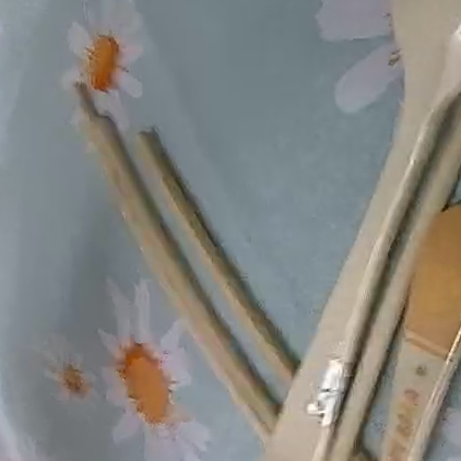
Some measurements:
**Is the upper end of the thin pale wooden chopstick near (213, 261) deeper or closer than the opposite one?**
Deeper

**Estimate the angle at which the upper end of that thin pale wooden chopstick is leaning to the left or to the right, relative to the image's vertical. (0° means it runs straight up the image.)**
32 degrees to the left

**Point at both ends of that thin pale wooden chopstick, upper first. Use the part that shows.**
(139, 131) and (298, 384)

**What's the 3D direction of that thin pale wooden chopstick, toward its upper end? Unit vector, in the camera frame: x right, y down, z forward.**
x=-0.51, y=-0.74, z=0.43

